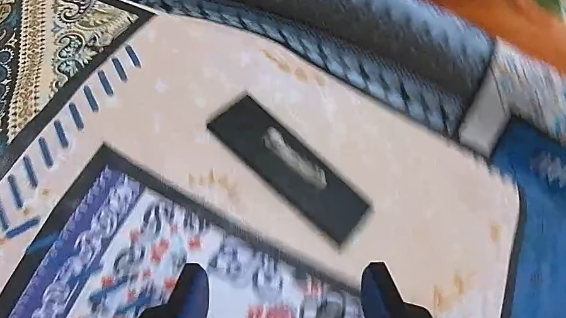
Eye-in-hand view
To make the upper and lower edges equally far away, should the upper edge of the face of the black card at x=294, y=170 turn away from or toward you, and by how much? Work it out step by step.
Normal (right, down, forward): x=0.17, y=-0.45, z=-0.88
Result: turn it 25° toward me

